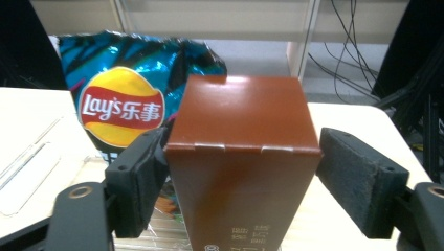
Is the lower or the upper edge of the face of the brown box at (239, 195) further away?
the lower edge
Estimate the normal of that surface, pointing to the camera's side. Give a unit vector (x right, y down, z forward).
(-0.04, 0.66, -0.75)
